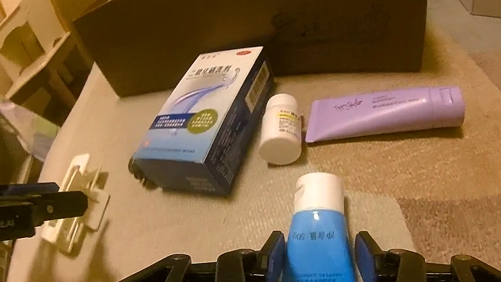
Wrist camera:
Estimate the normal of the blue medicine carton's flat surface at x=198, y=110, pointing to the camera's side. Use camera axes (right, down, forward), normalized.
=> (-0.32, -0.64, -0.69)
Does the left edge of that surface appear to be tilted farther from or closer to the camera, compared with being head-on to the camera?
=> farther
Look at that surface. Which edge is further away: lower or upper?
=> upper
